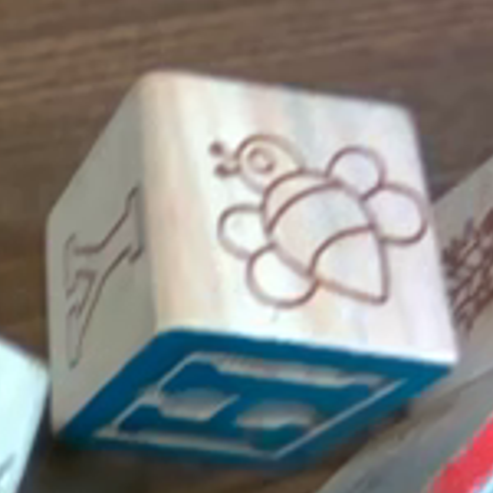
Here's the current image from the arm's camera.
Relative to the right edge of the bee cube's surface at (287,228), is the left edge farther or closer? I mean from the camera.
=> closer
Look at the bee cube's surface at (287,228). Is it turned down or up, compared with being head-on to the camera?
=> up
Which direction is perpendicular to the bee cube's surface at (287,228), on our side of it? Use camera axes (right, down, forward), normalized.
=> (0.47, -0.50, -0.73)
